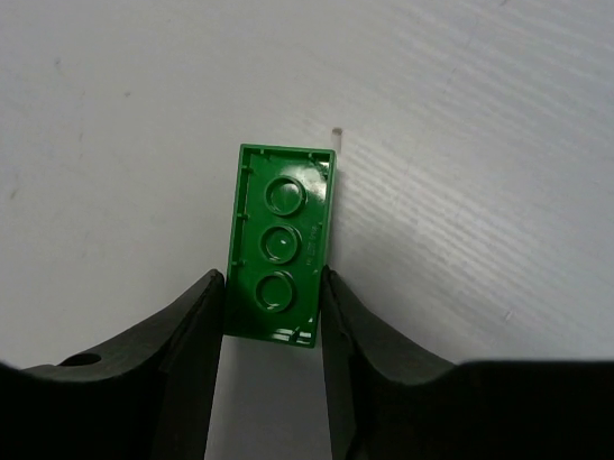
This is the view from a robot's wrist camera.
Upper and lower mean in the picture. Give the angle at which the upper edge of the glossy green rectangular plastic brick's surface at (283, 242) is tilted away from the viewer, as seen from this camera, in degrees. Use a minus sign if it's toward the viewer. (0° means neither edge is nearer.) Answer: 3
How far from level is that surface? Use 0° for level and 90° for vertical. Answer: 1°
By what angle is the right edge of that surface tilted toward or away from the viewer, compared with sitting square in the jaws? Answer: toward by 10°
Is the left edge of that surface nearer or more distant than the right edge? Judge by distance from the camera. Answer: more distant
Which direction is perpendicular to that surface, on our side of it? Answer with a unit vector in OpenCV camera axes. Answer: x=-0.14, y=-0.07, z=-0.99
